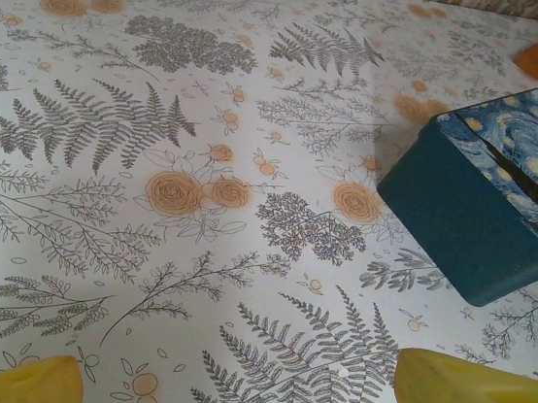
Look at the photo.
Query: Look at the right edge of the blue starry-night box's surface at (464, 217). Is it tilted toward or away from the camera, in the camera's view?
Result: Toward
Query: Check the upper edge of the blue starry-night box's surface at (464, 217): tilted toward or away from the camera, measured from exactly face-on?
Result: Toward
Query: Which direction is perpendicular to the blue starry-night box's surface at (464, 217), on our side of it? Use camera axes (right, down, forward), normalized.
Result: [-0.82, 0.25, -0.51]
